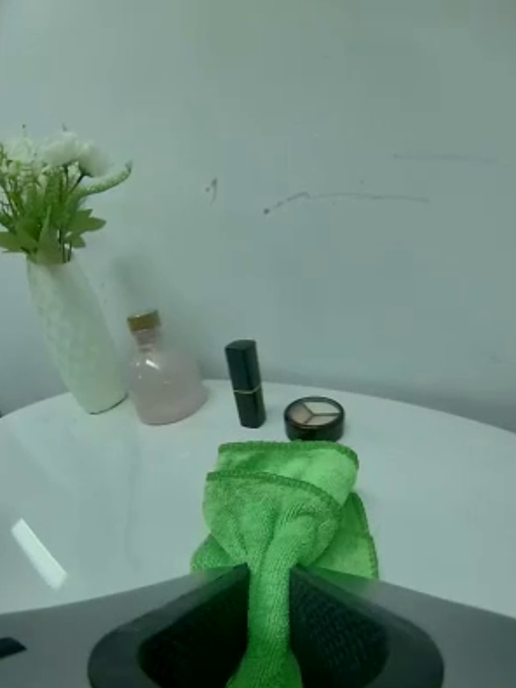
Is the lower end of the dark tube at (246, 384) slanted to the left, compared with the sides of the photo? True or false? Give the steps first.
Ends: lower (254, 428); upper (238, 340)
Result: false
